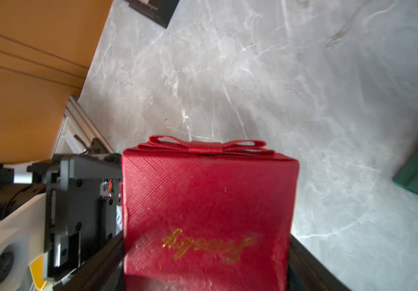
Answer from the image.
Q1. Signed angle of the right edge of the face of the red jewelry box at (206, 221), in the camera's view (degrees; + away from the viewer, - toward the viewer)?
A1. -2

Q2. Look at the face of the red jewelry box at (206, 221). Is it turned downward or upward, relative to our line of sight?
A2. down

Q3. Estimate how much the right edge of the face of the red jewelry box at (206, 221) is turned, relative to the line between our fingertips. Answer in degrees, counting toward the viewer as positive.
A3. 2

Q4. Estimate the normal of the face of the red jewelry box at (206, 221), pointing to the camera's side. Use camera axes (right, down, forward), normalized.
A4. (-0.01, 0.11, -0.99)

